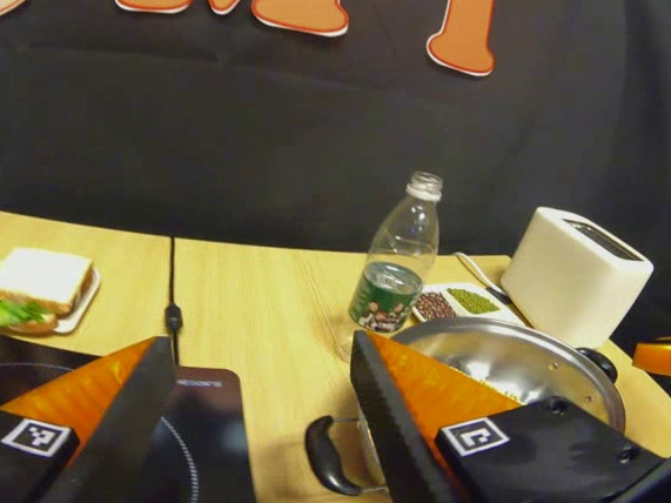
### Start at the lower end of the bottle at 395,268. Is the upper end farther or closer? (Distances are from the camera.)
closer

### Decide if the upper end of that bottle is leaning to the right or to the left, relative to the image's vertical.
right

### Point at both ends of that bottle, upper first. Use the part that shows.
431,174 and 349,360

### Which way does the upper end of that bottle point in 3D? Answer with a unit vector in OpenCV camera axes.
[0.29, -0.90, -0.33]

